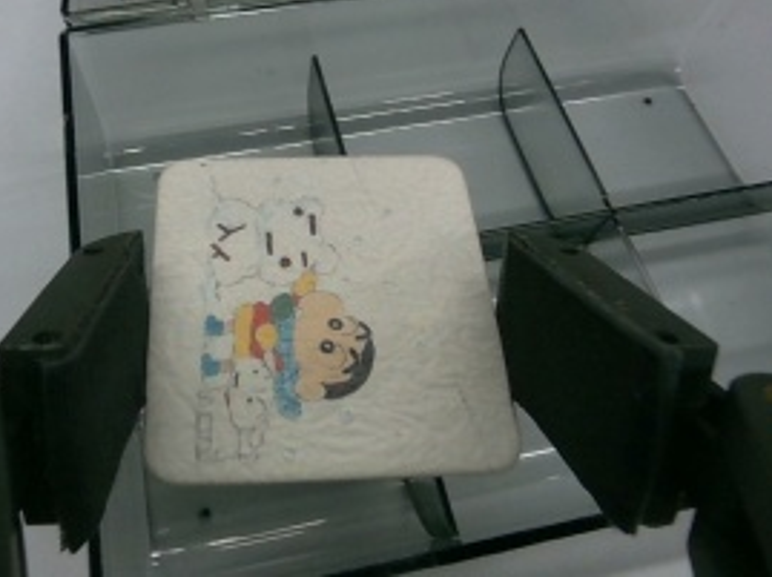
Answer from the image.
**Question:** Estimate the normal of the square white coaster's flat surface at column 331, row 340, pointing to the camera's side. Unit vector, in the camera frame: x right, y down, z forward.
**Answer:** (0.19, -0.31, -0.93)

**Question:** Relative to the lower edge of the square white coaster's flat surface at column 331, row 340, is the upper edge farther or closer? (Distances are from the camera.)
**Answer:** Farther.

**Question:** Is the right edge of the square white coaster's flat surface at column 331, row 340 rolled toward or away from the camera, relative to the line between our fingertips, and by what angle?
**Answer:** 1 degree away from the camera.

